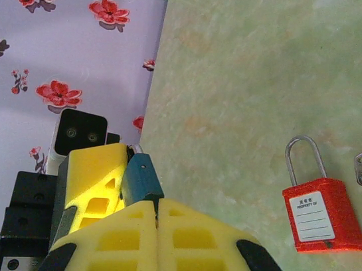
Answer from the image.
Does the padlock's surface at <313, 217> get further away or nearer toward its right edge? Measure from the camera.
Nearer

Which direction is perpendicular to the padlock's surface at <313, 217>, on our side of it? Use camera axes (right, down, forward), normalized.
(-0.88, -0.18, -0.44)

